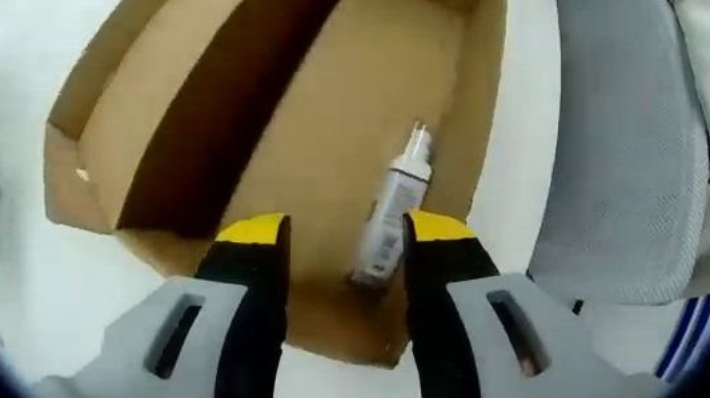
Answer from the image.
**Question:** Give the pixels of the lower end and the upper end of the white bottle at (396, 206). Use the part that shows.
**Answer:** (364, 285) and (424, 124)

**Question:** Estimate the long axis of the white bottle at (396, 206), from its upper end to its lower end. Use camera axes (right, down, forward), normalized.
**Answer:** [-0.37, 0.92, -0.10]

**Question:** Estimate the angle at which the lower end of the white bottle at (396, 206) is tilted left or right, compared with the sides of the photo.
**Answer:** 21° left

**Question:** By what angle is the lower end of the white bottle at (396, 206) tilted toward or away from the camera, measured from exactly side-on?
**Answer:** 8° toward

